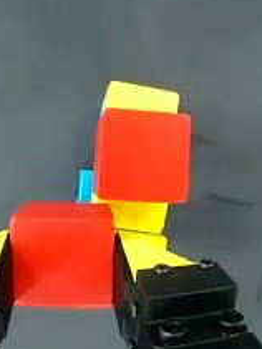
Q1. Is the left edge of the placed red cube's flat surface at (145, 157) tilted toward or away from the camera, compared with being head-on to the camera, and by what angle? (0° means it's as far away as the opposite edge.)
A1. 10° toward the camera.

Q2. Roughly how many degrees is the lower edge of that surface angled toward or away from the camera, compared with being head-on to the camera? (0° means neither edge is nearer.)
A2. 3° toward the camera.

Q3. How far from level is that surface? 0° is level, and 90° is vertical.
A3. 1°.

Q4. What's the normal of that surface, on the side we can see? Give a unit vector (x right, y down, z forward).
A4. (0.13, 0.00, -0.99)

